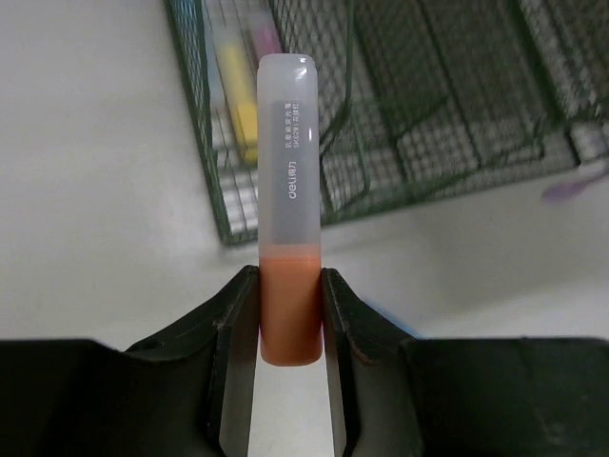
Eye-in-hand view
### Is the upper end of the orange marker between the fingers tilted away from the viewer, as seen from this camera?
yes

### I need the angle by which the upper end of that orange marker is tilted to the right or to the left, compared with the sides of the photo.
2 degrees left

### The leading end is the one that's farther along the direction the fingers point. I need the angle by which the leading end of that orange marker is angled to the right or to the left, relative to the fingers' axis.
2 degrees left

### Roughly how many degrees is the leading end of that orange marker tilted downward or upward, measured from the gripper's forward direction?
32 degrees up

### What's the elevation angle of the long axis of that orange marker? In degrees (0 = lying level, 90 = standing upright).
5 degrees

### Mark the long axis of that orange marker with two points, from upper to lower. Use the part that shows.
(285, 54) and (295, 365)

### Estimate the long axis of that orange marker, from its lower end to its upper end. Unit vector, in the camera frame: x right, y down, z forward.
x=-0.04, y=-0.99, z=0.13

